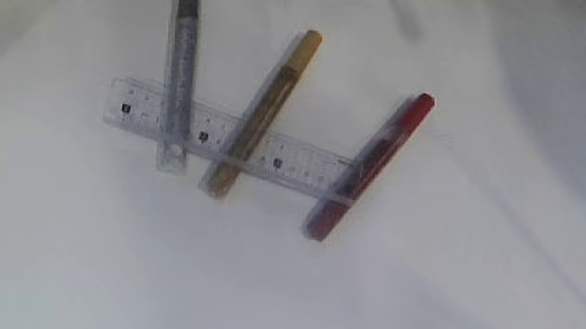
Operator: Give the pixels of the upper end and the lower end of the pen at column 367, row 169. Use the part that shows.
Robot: column 428, row 94 and column 311, row 238
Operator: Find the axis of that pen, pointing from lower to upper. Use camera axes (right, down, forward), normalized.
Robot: (0.56, -0.66, 0.50)
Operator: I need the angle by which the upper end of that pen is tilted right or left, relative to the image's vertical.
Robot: right by 39 deg
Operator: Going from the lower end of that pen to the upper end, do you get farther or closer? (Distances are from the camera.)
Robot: farther
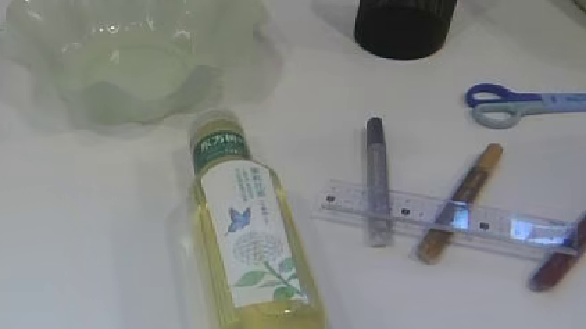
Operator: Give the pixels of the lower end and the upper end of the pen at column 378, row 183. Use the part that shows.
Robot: column 380, row 246 and column 375, row 118
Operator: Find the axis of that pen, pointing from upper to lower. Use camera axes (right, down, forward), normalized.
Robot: (-0.03, 0.64, -0.77)
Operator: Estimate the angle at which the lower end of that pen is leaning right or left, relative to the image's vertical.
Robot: right by 2 deg
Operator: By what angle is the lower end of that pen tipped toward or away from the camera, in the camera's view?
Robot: toward by 49 deg
